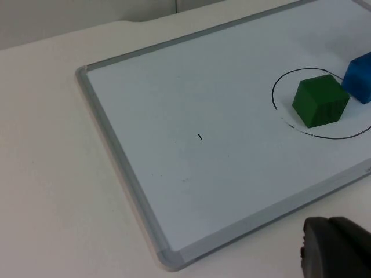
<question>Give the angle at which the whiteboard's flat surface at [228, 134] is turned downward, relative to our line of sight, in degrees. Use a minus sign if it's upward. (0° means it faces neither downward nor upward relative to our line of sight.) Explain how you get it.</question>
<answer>Normal (right, down, forward): x=-0.04, y=-0.66, z=-0.75
Result: -42</answer>
